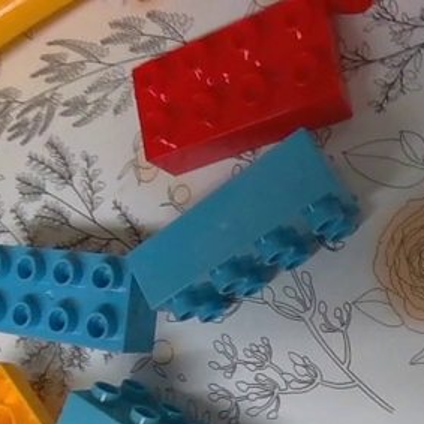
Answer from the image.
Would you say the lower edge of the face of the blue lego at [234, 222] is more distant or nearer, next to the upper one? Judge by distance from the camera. nearer
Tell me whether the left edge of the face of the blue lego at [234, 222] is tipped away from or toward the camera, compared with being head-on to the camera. away from the camera
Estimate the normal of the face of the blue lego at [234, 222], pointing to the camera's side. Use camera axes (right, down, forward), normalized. [-0.42, -0.18, -0.89]
